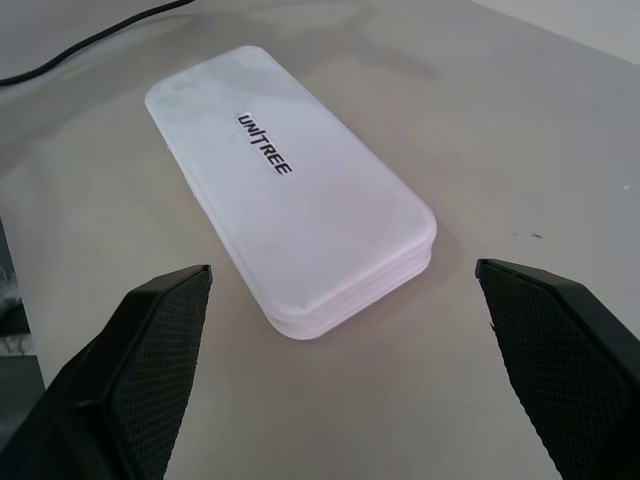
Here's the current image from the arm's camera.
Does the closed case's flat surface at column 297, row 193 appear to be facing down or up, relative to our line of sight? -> Up
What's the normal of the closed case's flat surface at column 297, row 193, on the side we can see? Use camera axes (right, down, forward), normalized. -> x=-0.12, y=-0.59, z=-0.80
